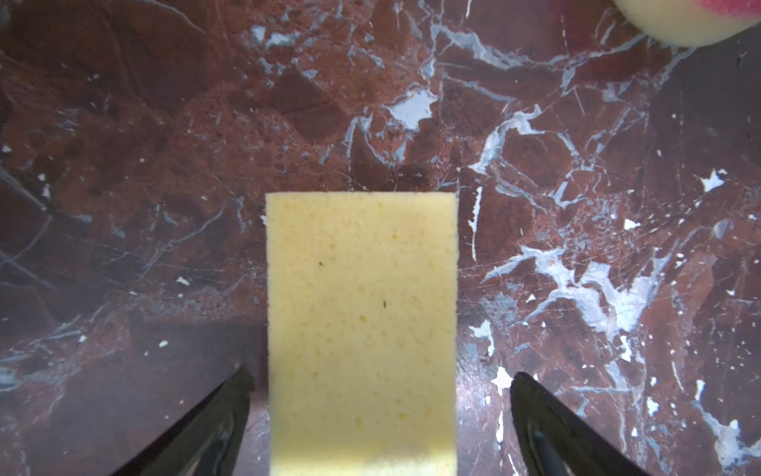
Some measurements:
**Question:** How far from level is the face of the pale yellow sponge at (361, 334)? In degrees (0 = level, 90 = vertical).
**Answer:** 1 degree

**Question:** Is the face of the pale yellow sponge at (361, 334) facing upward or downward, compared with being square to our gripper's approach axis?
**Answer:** up

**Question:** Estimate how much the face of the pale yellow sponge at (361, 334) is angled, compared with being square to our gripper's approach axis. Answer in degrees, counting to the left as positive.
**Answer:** -5

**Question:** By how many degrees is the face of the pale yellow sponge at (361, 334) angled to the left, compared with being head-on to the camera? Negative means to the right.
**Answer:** -2

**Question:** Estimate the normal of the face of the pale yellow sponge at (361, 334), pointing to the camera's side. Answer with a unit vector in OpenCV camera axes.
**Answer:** [0.10, 0.01, -0.99]

